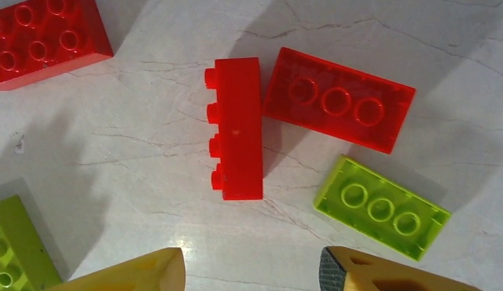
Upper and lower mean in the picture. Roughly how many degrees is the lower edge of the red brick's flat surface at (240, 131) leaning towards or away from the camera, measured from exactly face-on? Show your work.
Normal (right, down, forward): [-0.03, 0.18, -0.98]
Result: Away from the camera by 8°.
